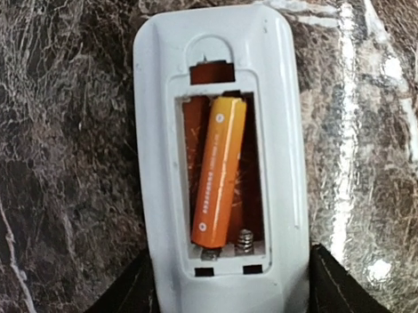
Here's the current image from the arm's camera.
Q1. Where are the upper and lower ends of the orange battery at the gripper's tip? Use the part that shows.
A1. column 231, row 97 and column 208, row 248

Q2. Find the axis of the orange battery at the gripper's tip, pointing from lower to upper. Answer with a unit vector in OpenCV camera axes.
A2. x=0.15, y=-0.99, z=-0.07

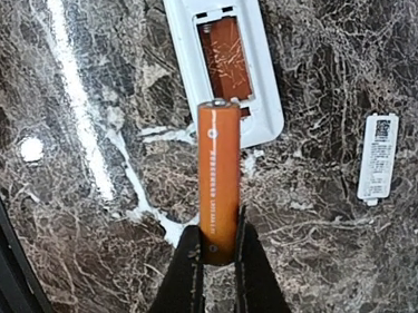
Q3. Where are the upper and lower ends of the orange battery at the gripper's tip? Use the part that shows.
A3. column 218, row 99 and column 219, row 264

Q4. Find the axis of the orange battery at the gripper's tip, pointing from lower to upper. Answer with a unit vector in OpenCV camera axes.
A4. x=-0.01, y=-0.96, z=-0.28

